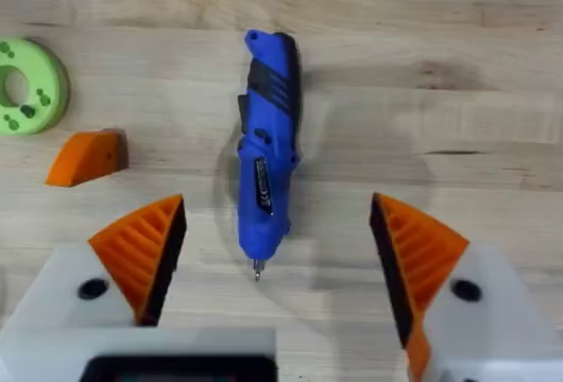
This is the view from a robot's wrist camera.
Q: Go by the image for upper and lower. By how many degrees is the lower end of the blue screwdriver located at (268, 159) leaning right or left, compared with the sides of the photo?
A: 5 degrees left
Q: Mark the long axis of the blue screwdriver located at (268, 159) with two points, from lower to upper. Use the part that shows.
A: (257, 280) and (279, 32)
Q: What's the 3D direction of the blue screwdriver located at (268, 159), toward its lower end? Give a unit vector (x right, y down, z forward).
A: [-0.09, 0.99, 0.12]
